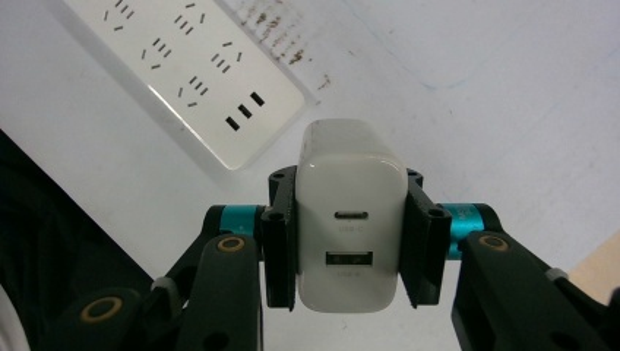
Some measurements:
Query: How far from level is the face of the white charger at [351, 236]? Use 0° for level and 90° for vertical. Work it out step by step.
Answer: Normal (right, down, forward): (0.03, 0.31, -0.95)
Up: (-0.02, 0.08, -1.00)
Result: 14°
